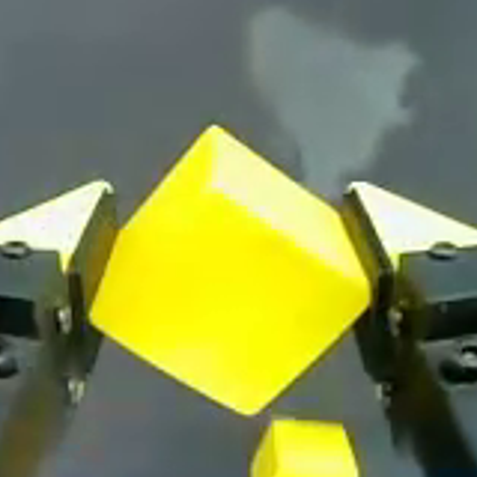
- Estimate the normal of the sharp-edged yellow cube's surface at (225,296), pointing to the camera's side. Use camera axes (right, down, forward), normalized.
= x=-0.16, y=0.47, z=-0.87
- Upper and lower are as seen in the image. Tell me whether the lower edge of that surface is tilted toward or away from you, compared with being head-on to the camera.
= away
